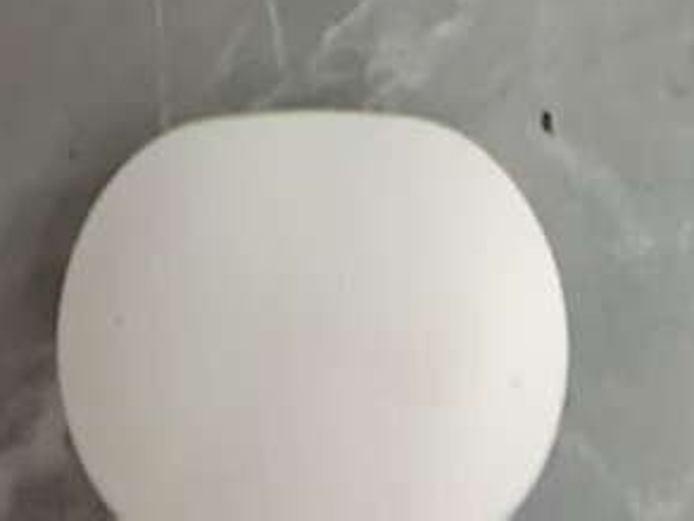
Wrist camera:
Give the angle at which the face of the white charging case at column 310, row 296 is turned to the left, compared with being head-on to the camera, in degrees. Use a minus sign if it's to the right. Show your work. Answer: Normal (right, down, forward): [0.02, 0.00, -1.00]
Result: 0
